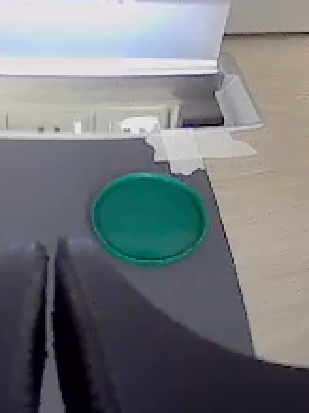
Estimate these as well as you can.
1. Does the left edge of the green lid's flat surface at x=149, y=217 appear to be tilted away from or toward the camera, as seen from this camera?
toward
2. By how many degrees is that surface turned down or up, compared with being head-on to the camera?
up by 32°
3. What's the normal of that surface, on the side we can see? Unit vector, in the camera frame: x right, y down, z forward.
x=0.19, y=-0.55, z=-0.82
